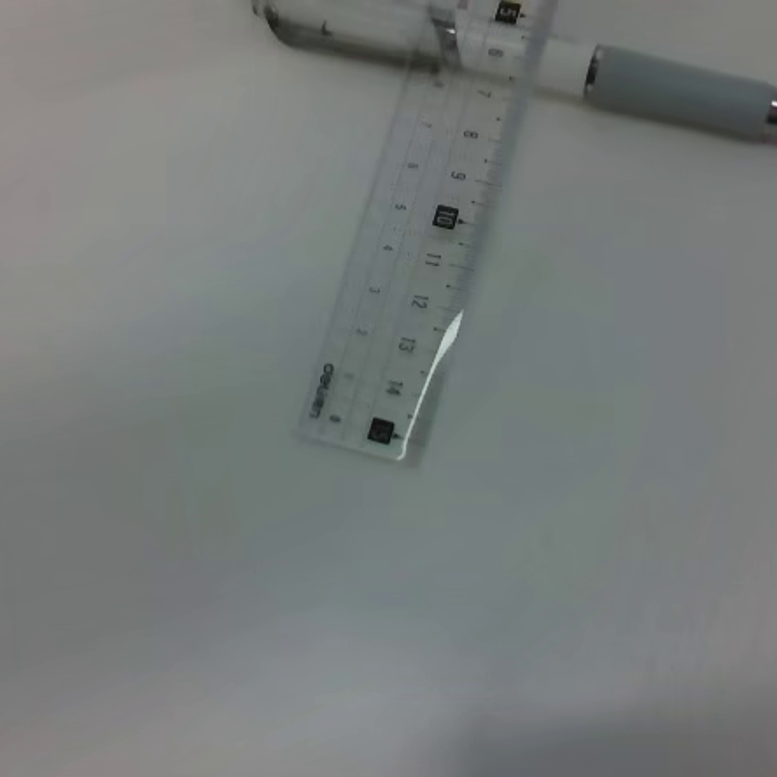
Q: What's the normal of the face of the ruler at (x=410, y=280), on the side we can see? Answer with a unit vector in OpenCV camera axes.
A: x=-0.14, y=-0.32, z=-0.94
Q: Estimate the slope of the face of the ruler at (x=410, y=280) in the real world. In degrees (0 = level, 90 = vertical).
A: 0°
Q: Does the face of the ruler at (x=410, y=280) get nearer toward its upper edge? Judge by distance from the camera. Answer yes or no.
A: no
